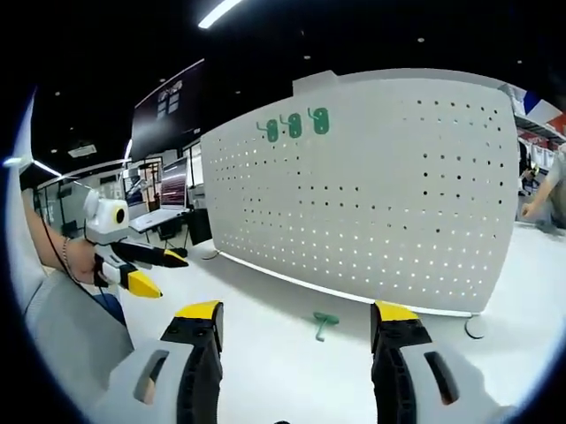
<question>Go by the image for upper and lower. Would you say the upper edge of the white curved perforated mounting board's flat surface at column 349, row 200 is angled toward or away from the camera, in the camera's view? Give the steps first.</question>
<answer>Normal (right, down, forward): [-0.61, 0.23, -0.76]
Result: toward</answer>
